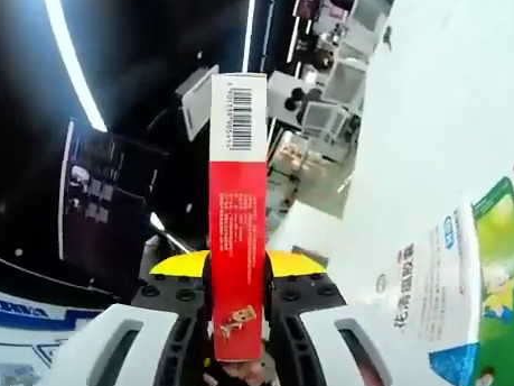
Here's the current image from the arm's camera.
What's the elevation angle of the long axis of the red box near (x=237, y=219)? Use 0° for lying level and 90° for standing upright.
25°
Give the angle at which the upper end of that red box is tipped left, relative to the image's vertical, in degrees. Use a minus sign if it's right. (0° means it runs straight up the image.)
-1
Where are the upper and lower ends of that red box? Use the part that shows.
(x=239, y=74) and (x=235, y=361)
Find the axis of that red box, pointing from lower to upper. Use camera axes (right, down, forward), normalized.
[0.00, -1.00, 0.03]
